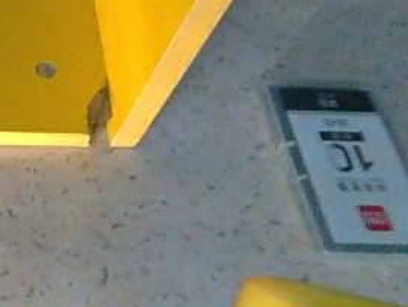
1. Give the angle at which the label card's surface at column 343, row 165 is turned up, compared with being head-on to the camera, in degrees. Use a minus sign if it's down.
32
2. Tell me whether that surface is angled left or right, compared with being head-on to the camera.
right
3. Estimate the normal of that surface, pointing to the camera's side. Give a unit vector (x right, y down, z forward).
(0.31, -0.47, -0.82)
